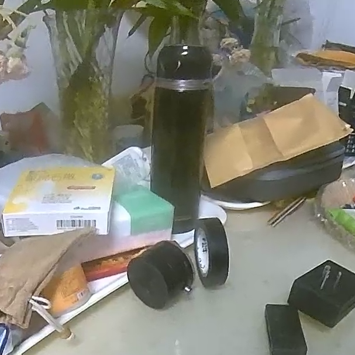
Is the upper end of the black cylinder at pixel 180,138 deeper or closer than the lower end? closer
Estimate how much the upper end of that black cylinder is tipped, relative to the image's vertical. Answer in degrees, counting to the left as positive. -1
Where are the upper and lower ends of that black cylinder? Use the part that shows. 183,45 and 179,233
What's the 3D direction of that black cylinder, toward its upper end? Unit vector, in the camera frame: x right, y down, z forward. (-0.01, -0.94, -0.34)
